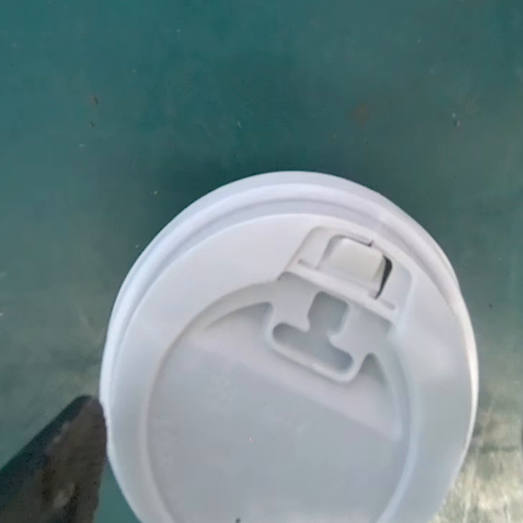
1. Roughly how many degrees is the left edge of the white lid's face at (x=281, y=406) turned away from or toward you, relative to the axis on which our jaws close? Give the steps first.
Normal (right, down, forward): (-0.04, 0.26, -0.96)
Line between the fingertips: (0.99, 0.01, -0.11)
Result: 4° toward
